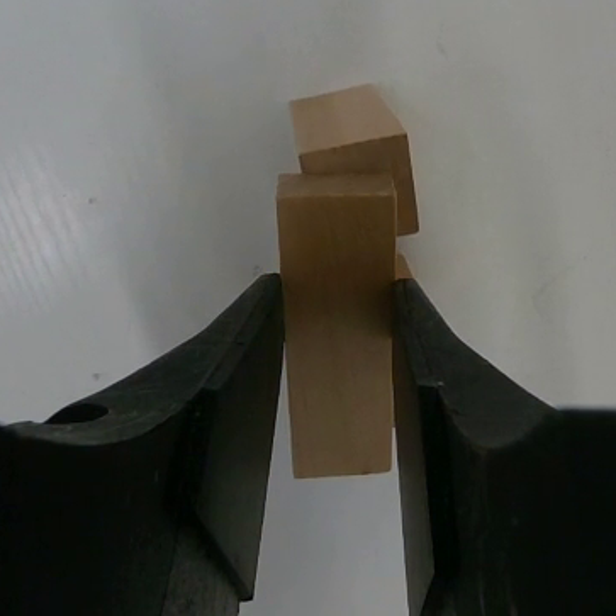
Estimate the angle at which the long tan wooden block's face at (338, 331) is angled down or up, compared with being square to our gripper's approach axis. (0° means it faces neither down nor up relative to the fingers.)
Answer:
27° up
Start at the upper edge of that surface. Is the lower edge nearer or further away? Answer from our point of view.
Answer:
further away
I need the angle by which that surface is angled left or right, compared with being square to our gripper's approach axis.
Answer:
5° right
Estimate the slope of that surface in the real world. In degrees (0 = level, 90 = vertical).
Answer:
5°
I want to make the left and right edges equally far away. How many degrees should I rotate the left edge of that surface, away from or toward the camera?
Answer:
turn it 2° away from the camera
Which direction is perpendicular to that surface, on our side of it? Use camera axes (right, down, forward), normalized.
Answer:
x=-0.01, y=0.52, z=-0.85
